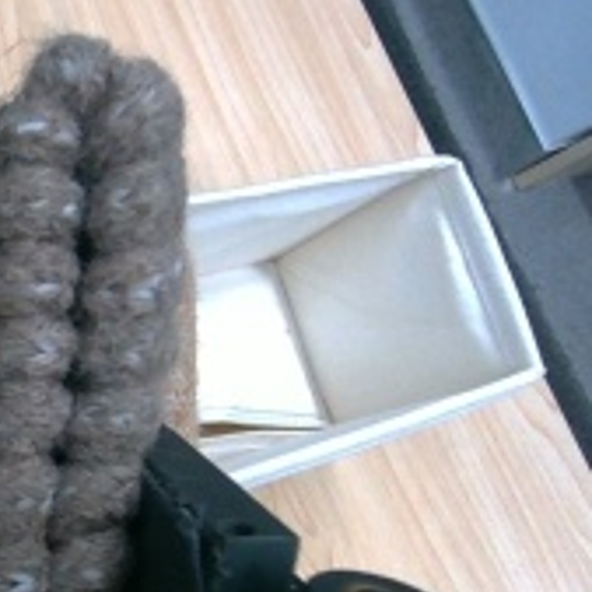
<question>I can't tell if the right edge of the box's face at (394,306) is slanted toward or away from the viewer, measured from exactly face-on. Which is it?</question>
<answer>Toward the viewer.</answer>
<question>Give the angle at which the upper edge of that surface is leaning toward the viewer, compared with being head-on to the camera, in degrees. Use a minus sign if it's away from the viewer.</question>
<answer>6</answer>
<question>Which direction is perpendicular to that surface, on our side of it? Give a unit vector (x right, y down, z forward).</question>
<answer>(-0.65, 0.08, -0.75)</answer>
